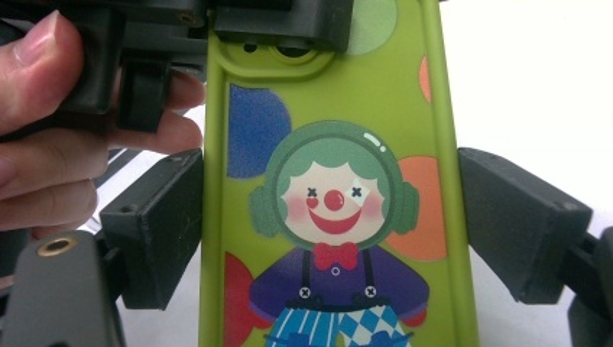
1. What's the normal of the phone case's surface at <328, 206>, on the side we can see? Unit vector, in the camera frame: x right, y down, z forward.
[-0.04, -0.22, -0.98]
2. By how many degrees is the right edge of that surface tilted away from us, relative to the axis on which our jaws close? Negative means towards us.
-3
